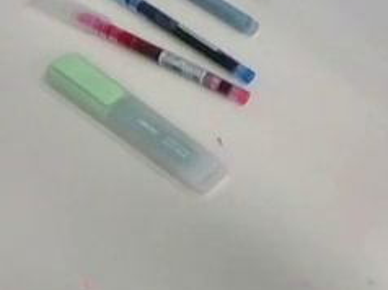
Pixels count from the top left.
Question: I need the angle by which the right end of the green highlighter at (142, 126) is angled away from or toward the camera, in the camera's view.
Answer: 21 degrees toward the camera

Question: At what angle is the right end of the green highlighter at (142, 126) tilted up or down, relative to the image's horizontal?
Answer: 37 degrees down

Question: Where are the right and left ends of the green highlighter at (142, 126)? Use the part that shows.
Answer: (217, 184) and (55, 60)

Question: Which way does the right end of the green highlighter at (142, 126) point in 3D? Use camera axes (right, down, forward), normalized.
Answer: x=0.74, y=0.61, z=-0.29

